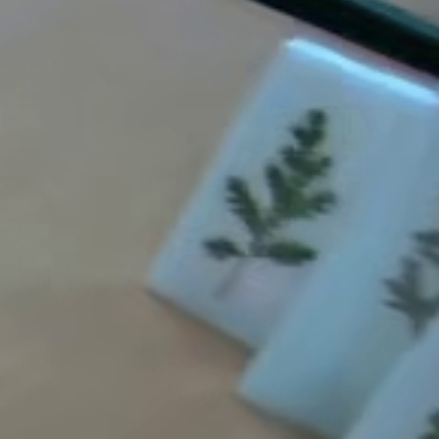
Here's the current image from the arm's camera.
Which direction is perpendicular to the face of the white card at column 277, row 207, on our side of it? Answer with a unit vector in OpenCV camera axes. [-0.44, 0.16, -0.88]
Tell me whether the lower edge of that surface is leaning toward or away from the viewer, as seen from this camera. Away
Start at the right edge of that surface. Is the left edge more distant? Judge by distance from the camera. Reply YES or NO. YES
